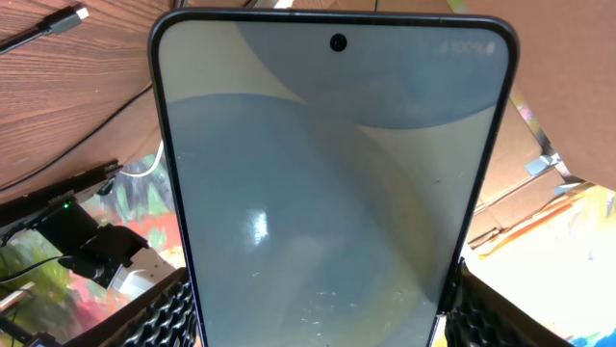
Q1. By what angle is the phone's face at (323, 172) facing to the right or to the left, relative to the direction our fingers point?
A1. 1 deg left.

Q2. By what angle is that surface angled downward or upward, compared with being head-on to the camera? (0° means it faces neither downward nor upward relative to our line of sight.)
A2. 23 deg down.

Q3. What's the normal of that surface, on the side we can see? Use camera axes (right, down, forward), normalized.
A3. x=-0.02, y=0.40, z=-0.92

